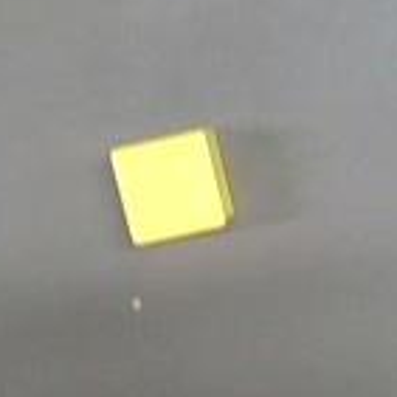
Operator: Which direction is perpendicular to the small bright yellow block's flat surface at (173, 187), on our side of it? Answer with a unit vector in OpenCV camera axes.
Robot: x=-0.17, y=0.10, z=-0.98
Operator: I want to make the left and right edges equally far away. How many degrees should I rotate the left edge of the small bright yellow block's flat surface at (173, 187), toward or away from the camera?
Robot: Turn it toward the camera by 11 degrees
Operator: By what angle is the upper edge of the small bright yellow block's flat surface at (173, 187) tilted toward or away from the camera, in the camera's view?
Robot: Toward by 5 degrees
